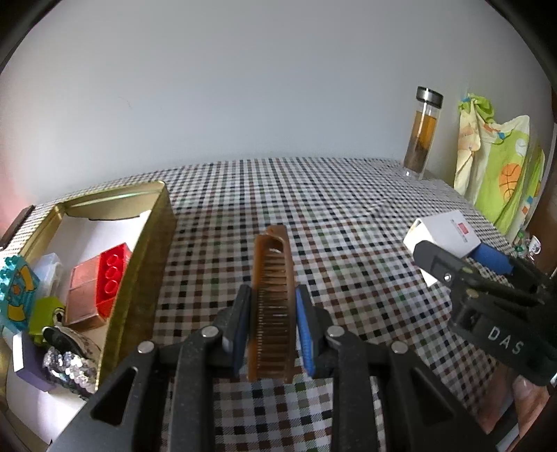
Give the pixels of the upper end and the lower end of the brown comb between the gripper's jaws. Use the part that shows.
(271, 225) and (273, 383)
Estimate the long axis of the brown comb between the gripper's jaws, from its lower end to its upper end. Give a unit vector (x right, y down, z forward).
x=-0.03, y=-0.80, z=0.60
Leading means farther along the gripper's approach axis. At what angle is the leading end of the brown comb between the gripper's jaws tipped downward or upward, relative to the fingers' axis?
Up by 41 degrees.
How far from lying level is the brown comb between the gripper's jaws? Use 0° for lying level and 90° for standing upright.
15 degrees.
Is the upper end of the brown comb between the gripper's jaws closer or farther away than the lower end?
Farther away.
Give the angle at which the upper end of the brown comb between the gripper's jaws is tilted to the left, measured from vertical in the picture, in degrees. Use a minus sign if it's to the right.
1
